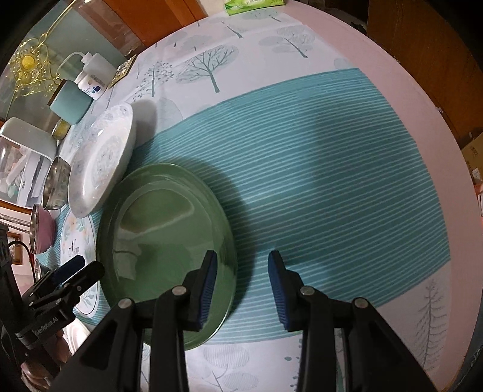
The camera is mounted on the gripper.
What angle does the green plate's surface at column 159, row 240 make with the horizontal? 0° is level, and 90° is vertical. 3°
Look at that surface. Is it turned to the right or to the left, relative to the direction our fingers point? To the left
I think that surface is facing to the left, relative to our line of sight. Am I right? Yes
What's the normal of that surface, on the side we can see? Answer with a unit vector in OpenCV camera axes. x=-0.25, y=-0.21, z=-0.94
